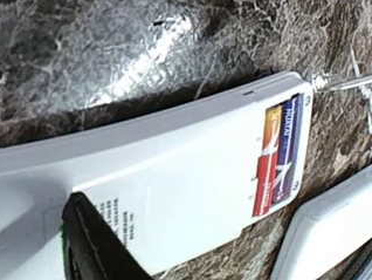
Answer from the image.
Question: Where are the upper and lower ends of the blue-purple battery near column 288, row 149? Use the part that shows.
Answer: column 292, row 95 and column 280, row 203

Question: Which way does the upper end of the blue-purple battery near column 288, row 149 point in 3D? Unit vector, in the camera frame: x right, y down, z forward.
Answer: x=-0.01, y=-0.90, z=-0.44

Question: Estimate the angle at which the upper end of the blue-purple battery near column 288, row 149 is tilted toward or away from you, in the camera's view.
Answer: 28° toward

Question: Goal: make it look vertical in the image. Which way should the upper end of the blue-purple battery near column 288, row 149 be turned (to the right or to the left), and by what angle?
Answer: turn it 7° left

